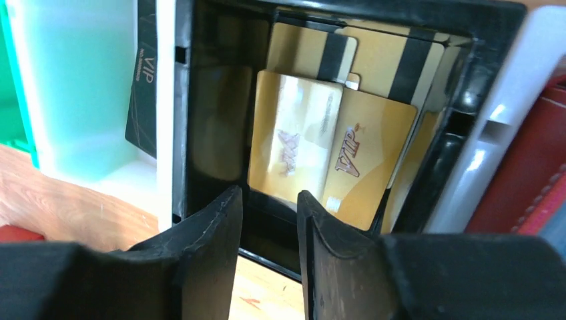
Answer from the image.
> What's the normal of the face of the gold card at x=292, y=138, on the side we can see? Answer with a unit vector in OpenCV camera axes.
(-0.34, 0.34, -0.88)
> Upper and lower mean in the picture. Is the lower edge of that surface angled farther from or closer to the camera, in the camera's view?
Farther.
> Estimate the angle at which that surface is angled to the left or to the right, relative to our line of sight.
19 deg left.
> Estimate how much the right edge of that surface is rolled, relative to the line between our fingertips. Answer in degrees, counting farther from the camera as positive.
-20
